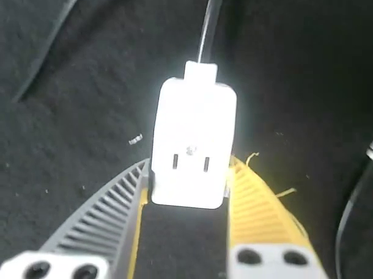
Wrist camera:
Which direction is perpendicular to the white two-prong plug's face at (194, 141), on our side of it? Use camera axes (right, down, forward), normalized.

x=0.03, y=0.23, z=-0.97

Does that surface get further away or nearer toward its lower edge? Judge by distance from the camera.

Further away.

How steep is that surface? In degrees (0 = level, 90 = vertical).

13 degrees.

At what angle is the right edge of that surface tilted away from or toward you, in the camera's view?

3 degrees away.

